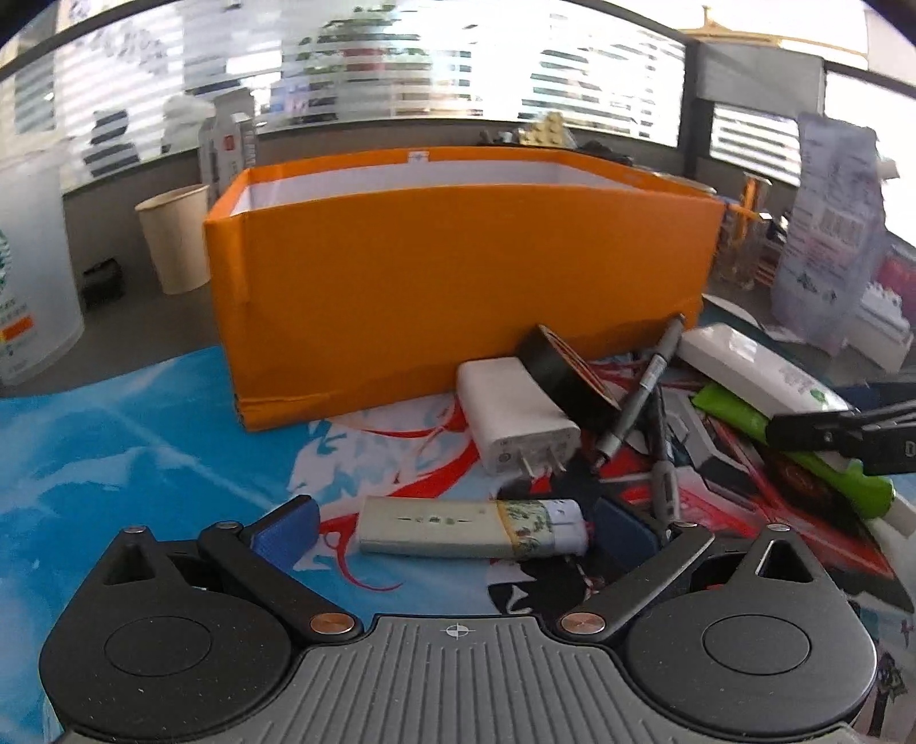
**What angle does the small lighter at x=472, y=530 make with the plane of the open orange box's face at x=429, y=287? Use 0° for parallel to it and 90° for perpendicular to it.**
20°

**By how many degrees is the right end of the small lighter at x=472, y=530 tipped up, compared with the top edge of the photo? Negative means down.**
0

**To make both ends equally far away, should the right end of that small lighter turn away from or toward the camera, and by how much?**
turn it toward the camera by 2°

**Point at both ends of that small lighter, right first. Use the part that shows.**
x=588, y=525 and x=356, y=527

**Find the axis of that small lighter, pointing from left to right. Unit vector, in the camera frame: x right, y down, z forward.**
x=1.00, y=0.00, z=0.00

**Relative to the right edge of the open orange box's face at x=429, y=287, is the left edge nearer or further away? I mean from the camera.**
nearer

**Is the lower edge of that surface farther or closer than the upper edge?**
farther

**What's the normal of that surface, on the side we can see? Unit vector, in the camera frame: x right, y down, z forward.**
x=0.35, y=0.52, z=-0.78

